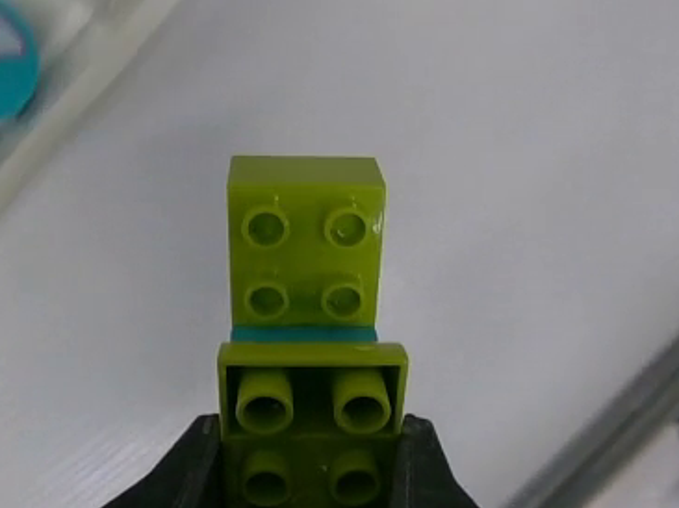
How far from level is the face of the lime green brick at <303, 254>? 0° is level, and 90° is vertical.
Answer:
26 degrees
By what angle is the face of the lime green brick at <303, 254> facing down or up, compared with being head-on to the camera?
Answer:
down by 19 degrees
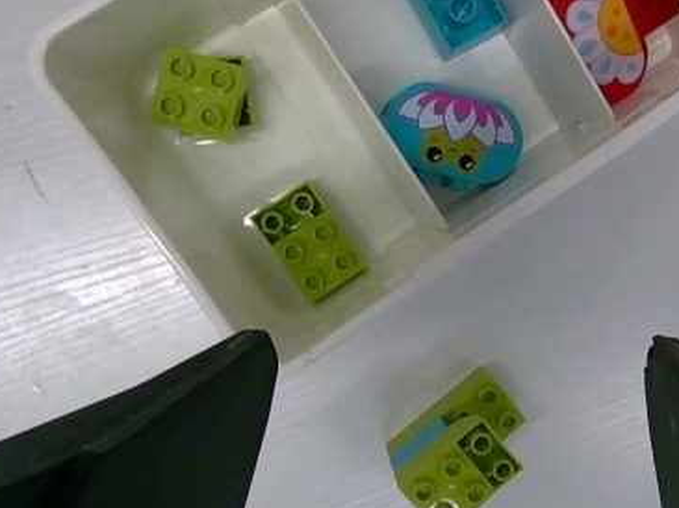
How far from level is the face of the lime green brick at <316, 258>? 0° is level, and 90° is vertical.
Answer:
1 degree
